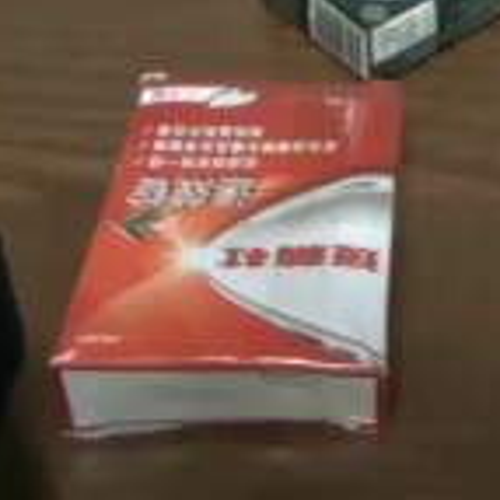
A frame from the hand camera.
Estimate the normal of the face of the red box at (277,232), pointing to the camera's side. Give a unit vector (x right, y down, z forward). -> (-0.12, -0.61, -0.78)
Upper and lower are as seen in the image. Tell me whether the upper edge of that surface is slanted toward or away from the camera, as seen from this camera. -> Away
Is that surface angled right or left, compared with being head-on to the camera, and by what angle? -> 8 degrees left
